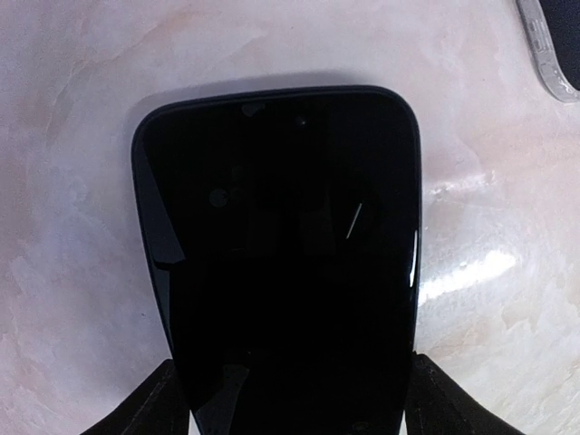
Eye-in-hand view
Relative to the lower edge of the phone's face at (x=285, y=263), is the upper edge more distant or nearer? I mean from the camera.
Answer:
nearer
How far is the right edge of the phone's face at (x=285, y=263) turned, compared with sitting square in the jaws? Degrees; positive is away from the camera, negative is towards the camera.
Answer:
0
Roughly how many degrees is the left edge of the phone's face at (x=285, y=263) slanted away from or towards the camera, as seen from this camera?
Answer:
1 degree away from the camera
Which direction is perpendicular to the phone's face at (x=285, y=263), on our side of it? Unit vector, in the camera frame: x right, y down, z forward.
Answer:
(0.00, 0.17, -0.99)
